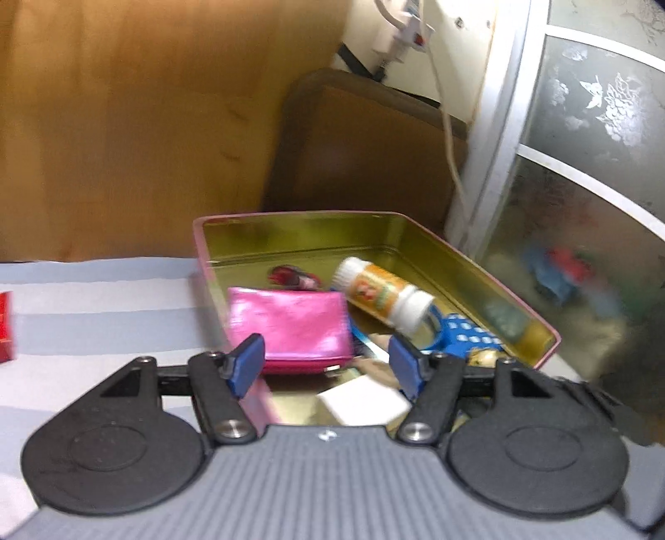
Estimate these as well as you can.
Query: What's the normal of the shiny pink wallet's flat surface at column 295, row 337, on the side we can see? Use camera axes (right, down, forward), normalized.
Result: (0.25, -0.62, -0.74)
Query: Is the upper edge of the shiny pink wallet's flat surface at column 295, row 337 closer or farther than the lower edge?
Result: farther
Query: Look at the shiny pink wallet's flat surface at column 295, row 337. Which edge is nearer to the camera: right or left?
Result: left
